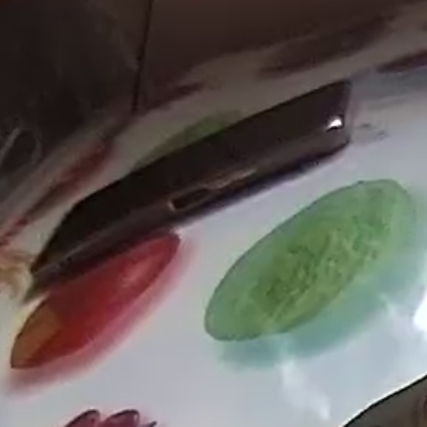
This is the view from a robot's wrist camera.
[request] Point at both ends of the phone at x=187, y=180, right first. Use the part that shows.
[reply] x=357, y=106 and x=25, y=269
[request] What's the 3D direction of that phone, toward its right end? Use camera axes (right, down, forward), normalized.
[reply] [0.88, -0.37, -0.28]
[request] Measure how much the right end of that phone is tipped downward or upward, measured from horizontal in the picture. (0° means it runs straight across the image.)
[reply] up by 26 degrees
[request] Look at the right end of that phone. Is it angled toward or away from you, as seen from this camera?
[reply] toward
